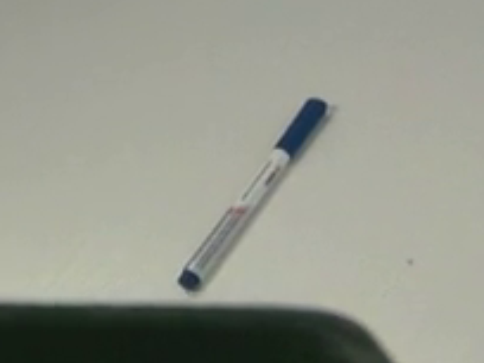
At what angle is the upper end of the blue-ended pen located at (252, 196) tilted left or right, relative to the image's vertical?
right by 36 degrees
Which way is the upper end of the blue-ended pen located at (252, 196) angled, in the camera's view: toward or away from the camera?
away
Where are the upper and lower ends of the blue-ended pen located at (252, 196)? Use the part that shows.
(322, 99) and (184, 289)
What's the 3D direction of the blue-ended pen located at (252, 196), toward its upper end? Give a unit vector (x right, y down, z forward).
x=0.51, y=-0.73, z=0.46
